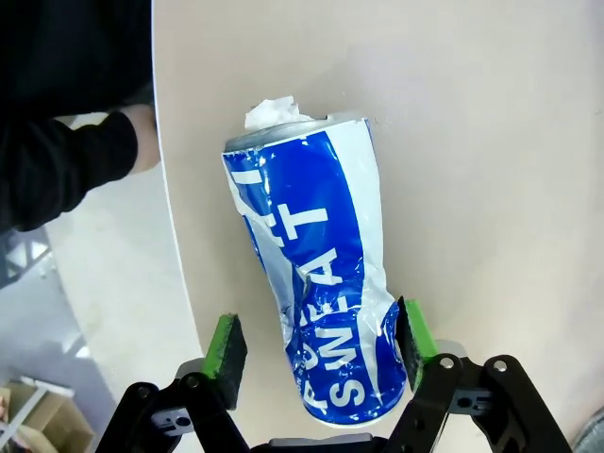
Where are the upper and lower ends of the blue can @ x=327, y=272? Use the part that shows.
x=294, y=121 and x=358, y=423

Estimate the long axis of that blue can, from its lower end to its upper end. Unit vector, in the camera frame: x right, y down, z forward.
[-0.22, -0.94, -0.27]

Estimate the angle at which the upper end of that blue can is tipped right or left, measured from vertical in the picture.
Left by 12 degrees.

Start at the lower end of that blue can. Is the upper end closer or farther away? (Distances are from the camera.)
Closer.

